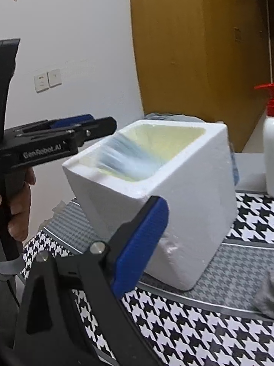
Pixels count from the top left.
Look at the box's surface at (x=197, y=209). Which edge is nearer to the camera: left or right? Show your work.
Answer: Normal (right, down, forward): x=0.66, y=0.18, z=-0.73
Result: left
